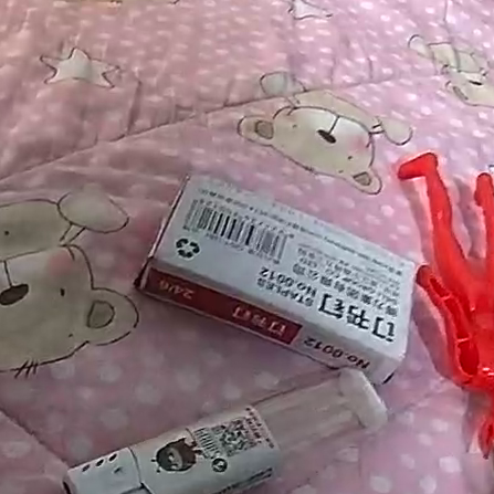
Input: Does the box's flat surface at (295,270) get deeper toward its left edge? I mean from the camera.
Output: No
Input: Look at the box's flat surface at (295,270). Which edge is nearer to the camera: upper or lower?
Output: Lower
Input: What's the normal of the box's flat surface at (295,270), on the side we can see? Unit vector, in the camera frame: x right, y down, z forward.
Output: [0.30, -0.62, -0.72]
